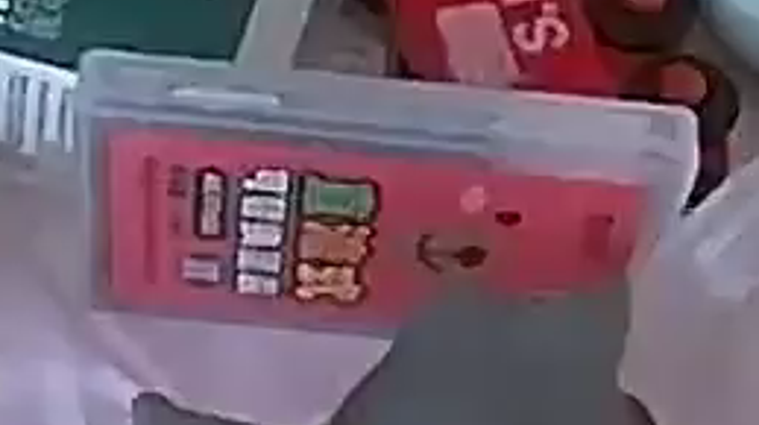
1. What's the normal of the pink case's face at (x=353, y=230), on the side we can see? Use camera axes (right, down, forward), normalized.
[-0.08, 0.81, -0.58]
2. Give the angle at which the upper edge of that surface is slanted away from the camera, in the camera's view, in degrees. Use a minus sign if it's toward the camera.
-55
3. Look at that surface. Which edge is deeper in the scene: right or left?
The left edge.
